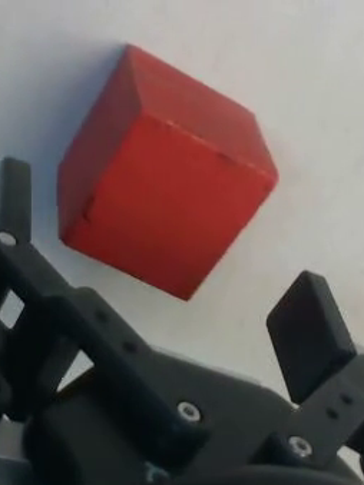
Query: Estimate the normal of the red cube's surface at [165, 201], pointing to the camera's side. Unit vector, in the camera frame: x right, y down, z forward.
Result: (0.10, 0.52, -0.85)
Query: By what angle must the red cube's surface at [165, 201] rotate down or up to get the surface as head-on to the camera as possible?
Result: Turn it up by 29°
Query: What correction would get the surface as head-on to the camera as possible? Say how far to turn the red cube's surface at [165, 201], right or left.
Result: Turn it left by 6°
